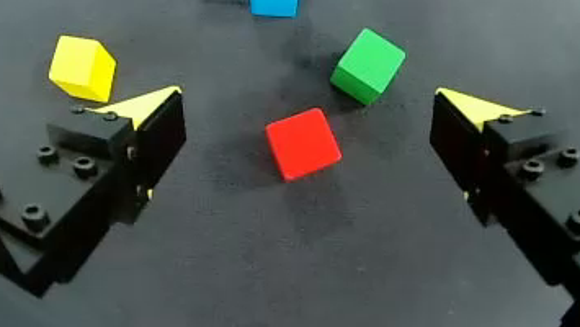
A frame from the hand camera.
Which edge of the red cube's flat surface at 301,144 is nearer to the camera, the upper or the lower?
Lower.
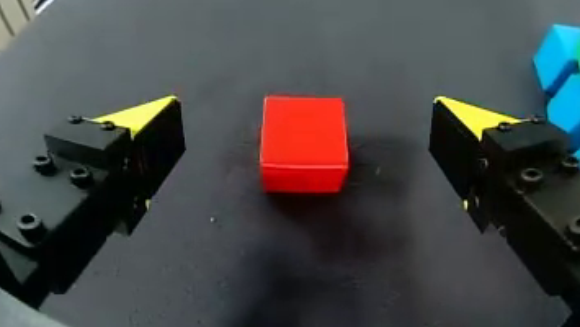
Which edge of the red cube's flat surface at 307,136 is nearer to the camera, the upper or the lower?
Lower.
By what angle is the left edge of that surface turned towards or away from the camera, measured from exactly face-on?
Towards by 3 deg.
